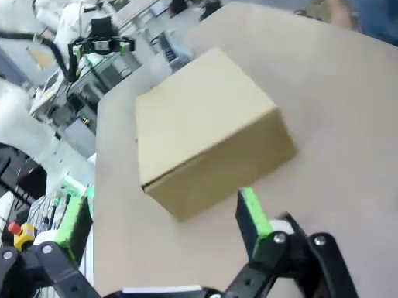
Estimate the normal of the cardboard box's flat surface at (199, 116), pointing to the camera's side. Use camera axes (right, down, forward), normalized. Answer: (-0.47, -0.64, -0.61)
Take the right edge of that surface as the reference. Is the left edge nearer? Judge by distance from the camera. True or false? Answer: False.
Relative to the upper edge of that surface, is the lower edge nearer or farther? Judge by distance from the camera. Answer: Nearer.
